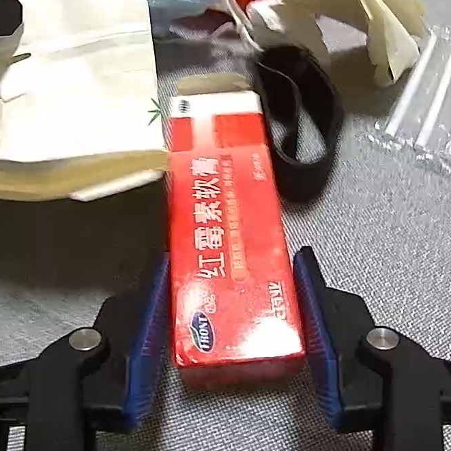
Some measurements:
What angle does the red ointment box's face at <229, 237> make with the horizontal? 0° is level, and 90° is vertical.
3°.
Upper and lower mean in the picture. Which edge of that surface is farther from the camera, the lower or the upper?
The upper edge.
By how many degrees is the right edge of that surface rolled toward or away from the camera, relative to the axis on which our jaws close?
Toward the camera by 2°.
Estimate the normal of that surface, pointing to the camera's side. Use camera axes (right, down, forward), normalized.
x=-0.04, y=-0.52, z=-0.85
